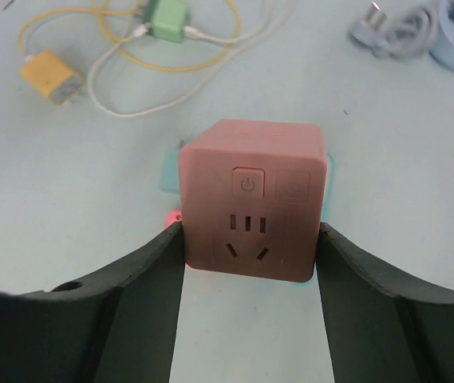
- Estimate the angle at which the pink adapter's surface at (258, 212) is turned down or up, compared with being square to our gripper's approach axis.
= 30 degrees up
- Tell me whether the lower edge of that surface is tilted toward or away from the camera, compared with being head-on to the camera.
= away
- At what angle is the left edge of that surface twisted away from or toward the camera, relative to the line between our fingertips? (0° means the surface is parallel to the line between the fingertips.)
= 5 degrees away
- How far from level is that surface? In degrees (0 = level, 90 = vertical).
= 33 degrees
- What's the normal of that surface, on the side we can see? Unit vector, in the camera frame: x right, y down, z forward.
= [-0.18, 0.34, -0.92]
